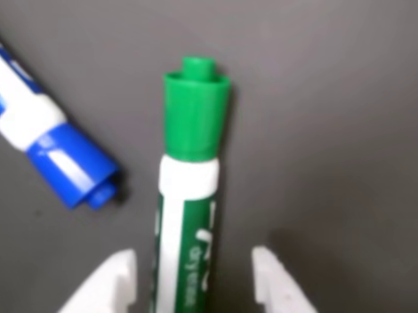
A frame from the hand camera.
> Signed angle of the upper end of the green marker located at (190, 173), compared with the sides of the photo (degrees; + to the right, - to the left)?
5
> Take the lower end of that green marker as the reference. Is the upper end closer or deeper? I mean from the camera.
closer
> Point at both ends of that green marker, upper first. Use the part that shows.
(200, 57) and (179, 312)
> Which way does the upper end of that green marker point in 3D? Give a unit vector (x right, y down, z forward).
[0.08, -0.91, -0.40]
